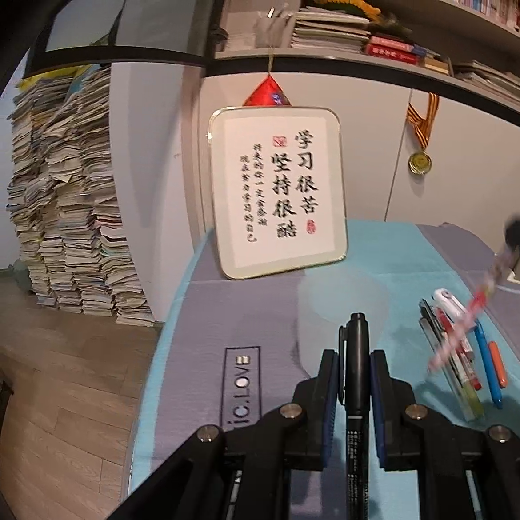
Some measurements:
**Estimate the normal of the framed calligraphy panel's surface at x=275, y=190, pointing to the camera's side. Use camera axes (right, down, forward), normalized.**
[0.16, 0.11, -0.98]

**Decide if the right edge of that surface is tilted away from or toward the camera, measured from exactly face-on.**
away

